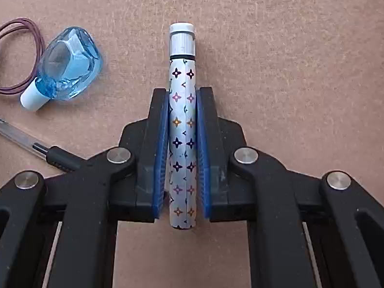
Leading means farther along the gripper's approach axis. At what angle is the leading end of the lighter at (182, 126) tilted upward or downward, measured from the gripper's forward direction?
58 deg upward

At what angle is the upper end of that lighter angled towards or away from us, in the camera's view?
4 deg towards us

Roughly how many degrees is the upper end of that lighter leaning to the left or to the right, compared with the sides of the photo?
1 deg to the right

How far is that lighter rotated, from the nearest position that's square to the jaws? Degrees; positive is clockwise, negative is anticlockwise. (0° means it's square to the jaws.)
1

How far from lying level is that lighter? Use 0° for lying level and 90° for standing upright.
0 deg

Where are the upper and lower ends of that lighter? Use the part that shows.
(183, 22) and (181, 229)

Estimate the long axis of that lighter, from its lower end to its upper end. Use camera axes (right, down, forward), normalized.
[0.01, -0.99, -0.12]

